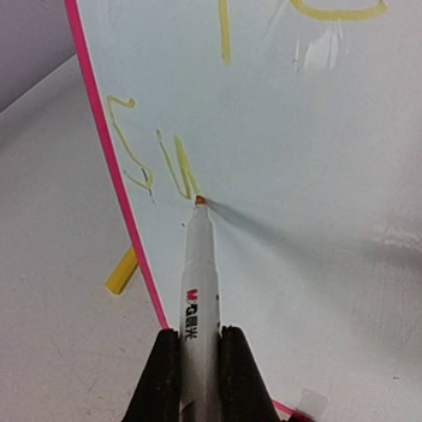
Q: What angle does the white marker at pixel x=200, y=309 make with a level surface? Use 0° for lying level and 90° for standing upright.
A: 18 deg
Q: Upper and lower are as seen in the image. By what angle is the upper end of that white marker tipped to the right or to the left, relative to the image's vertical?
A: Right by 1 deg
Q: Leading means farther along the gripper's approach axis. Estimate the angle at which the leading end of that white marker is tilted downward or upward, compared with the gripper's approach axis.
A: Down by 1 deg
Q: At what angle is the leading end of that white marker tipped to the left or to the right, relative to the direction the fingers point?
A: 0 deg
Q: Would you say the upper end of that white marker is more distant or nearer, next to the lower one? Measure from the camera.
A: More distant
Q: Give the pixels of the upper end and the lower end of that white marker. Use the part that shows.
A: x=201, y=196 and x=199, y=421
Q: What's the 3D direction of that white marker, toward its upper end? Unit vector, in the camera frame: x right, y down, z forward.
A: (-0.01, -0.60, 0.80)
